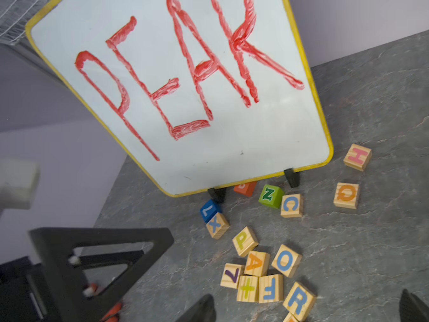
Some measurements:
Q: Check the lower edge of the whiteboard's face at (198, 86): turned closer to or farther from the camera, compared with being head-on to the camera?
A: Farther.
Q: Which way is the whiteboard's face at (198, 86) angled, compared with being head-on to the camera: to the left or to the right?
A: Left.
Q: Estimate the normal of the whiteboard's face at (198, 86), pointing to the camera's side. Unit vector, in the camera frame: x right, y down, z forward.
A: [-0.46, 0.55, -0.70]
